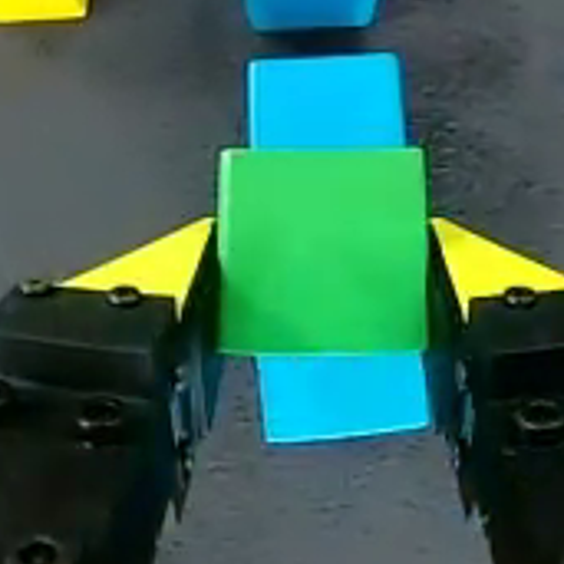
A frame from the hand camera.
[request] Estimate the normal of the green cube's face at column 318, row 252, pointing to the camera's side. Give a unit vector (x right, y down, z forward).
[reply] x=-0.06, y=0.02, z=-1.00
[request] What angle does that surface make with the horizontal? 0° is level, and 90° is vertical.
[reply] 0 deg.
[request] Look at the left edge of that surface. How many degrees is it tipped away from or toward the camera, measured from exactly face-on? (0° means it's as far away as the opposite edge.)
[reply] 1 deg away from the camera.
